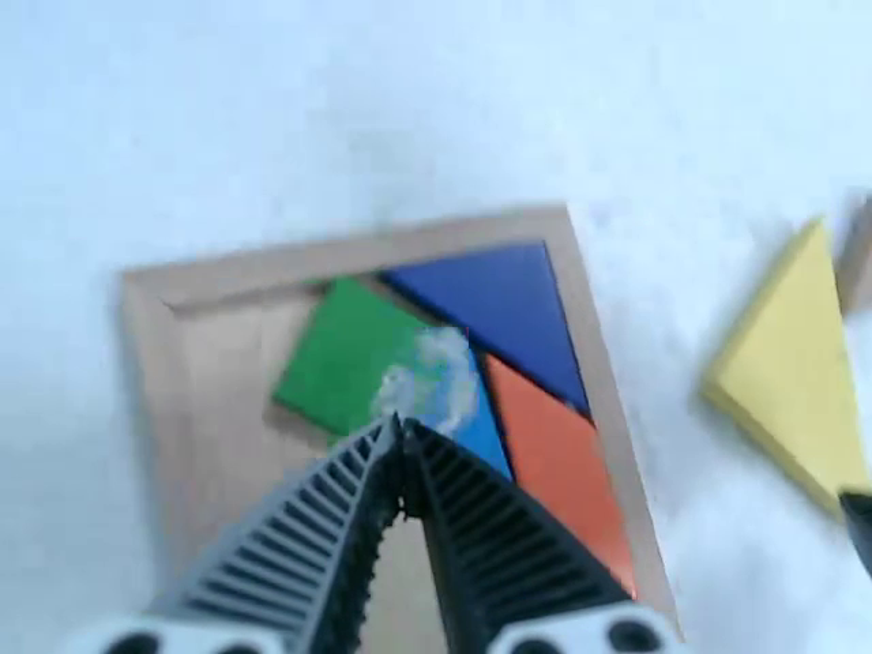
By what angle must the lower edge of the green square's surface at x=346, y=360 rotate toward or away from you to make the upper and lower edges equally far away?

Turn it 2 degrees away from me.

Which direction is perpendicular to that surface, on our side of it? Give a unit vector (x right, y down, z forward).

(0.18, -0.10, -0.98)

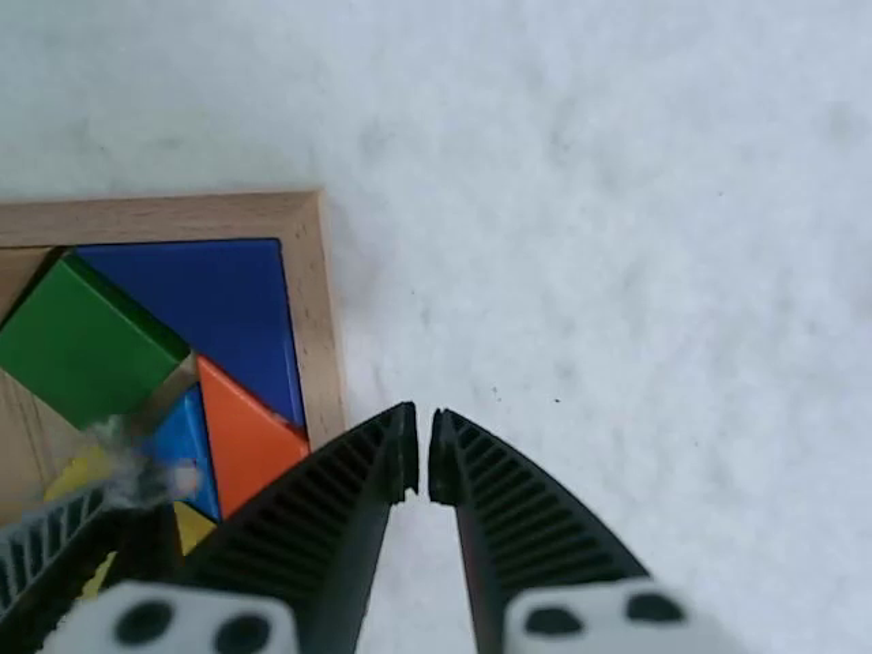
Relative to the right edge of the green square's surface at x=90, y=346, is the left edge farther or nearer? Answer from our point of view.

Farther.

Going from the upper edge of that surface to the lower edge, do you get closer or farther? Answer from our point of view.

Farther.

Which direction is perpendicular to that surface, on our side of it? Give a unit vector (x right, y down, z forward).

(-0.08, 0.43, -0.90)

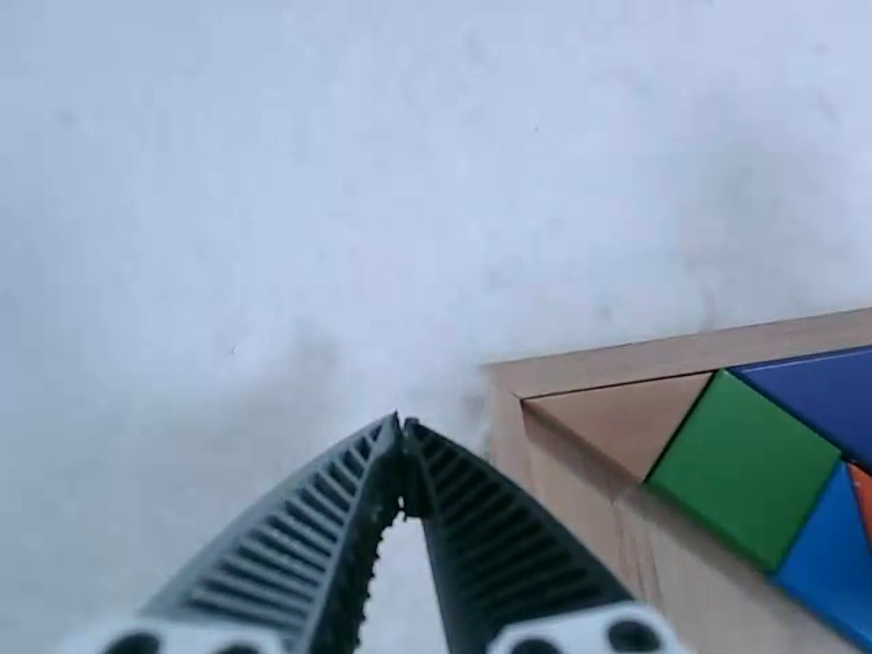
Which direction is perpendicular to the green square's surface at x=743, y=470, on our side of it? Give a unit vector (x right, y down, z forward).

(0.03, -0.17, -0.98)

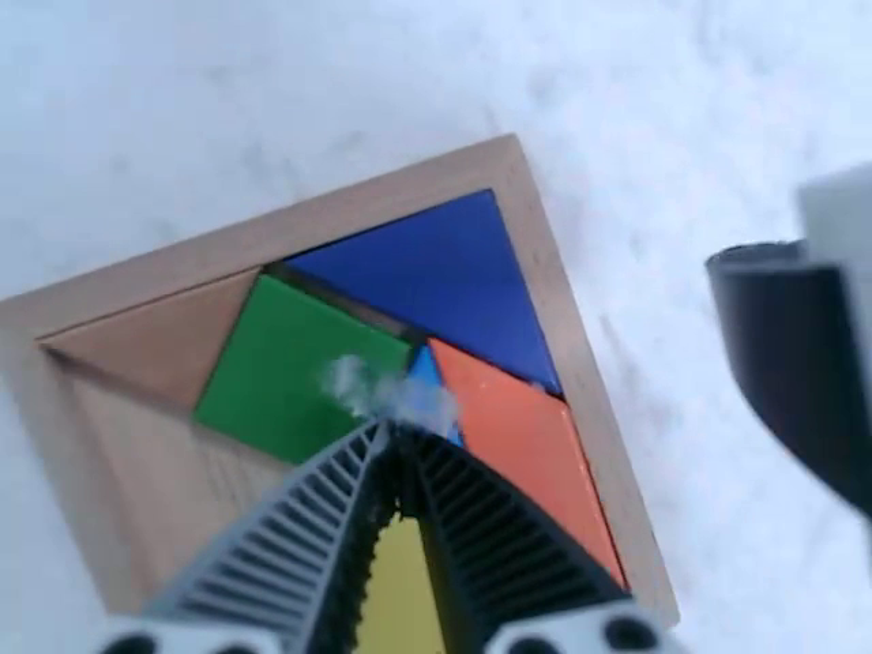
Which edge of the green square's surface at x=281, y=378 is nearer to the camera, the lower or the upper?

Upper.

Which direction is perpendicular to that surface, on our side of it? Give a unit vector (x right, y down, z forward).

(0.06, 0.16, -0.99)

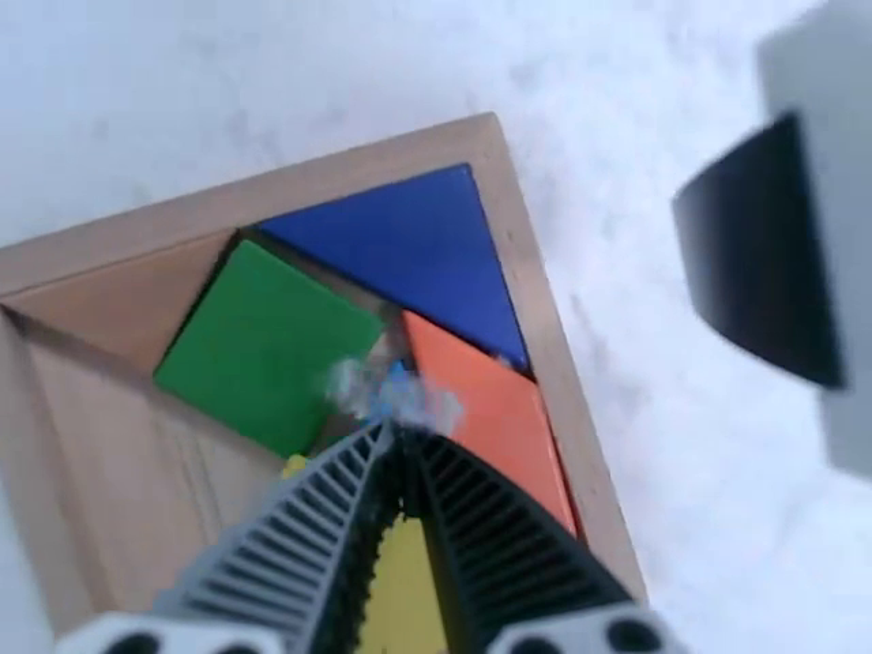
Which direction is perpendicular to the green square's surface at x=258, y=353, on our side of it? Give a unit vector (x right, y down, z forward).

(0.09, 0.05, -0.99)

